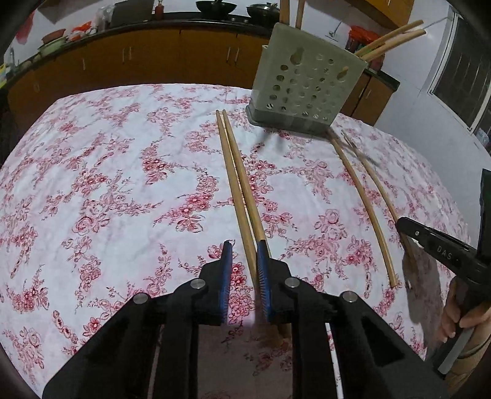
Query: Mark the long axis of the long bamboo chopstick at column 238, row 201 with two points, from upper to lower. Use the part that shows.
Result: column 217, row 110 and column 259, row 292
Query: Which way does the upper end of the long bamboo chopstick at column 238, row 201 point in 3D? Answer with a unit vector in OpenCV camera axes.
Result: (-0.21, -0.80, 0.56)
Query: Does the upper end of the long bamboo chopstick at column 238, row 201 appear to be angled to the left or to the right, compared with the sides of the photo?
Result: to the left
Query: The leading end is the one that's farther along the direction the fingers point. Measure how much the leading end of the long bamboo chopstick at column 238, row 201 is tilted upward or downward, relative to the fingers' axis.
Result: upward by 40°
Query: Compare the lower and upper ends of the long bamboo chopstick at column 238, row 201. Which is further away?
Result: the upper end
